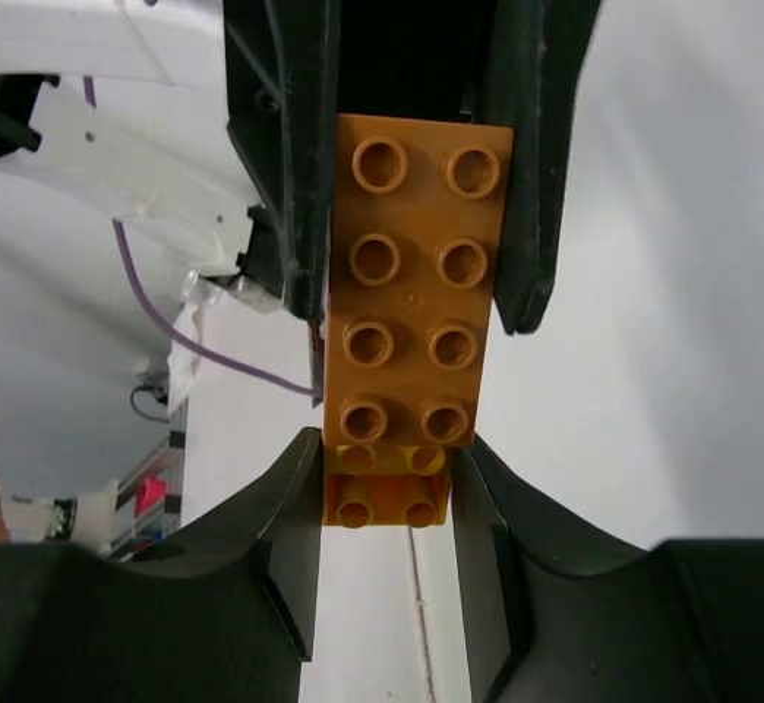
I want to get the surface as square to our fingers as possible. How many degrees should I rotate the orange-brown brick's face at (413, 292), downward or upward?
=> Turn it 25° down
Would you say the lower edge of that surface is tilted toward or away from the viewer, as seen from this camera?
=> Away
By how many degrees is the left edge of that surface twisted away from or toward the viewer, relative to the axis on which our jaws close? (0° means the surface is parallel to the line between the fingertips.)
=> 5° toward
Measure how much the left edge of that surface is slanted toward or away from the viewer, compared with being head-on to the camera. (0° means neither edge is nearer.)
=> 7° toward
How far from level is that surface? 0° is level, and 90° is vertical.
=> 68°
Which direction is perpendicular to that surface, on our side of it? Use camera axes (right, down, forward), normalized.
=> x=0.07, y=0.39, z=-0.92
